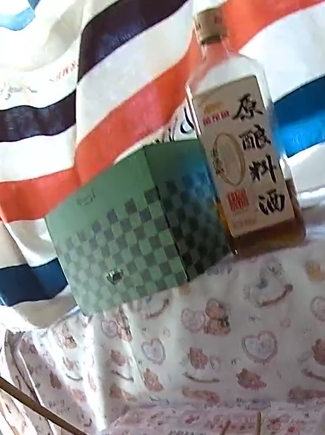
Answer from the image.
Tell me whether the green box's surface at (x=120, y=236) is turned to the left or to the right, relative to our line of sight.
to the left
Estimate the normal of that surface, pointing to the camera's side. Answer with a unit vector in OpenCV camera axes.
x=-0.58, y=0.24, z=-0.78
